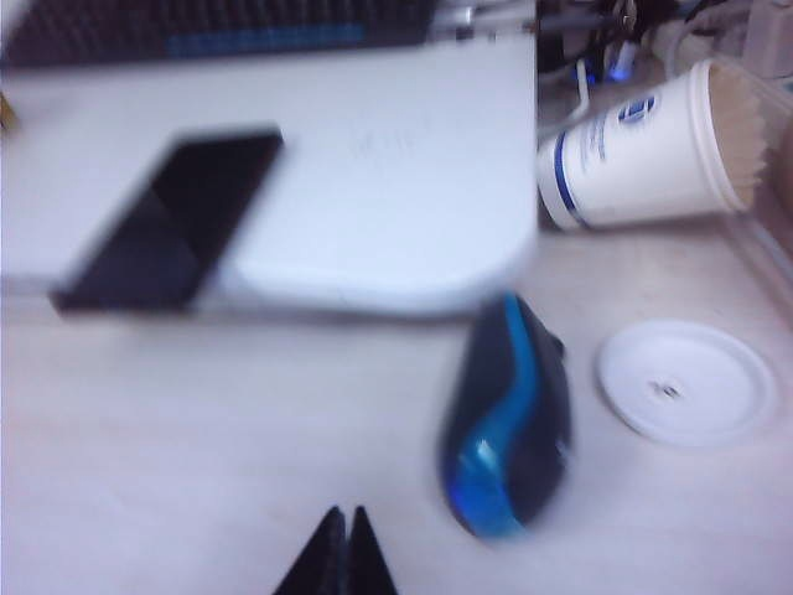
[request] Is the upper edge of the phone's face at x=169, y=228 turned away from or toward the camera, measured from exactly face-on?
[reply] away
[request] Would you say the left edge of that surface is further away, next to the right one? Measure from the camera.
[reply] yes
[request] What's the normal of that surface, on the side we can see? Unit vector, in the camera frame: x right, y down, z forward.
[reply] [-0.17, -0.71, -0.69]
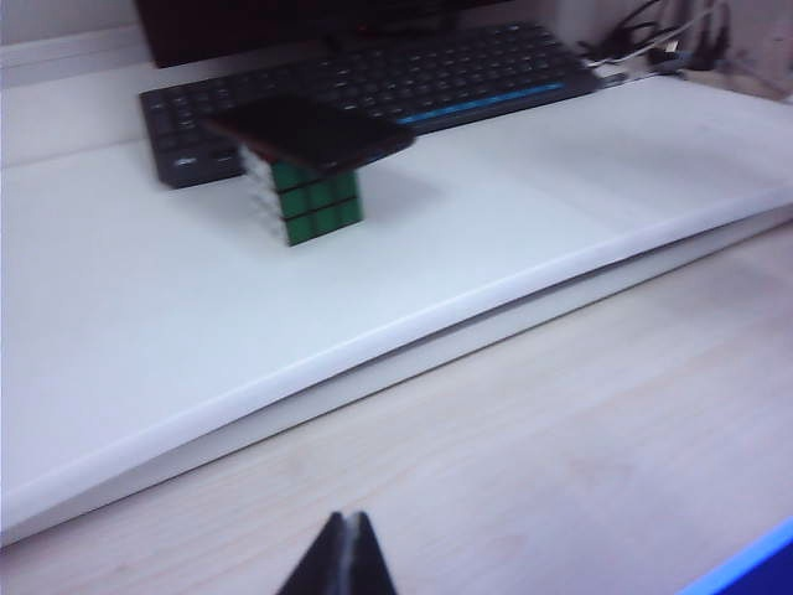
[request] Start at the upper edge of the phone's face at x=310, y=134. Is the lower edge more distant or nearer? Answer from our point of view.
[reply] nearer
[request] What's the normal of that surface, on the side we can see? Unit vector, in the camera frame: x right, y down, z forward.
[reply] [-0.10, -0.80, -0.59]
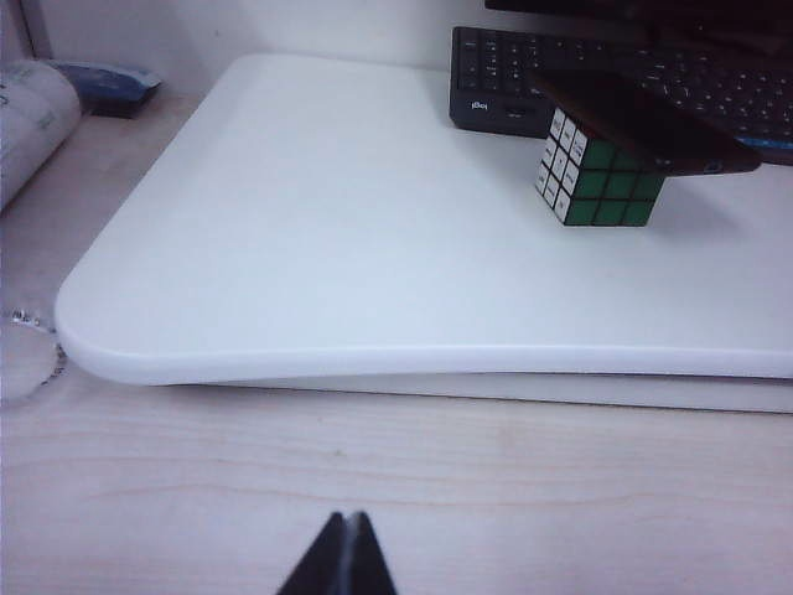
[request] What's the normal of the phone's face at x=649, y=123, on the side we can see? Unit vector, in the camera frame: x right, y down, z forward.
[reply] [0.08, -0.78, -0.62]
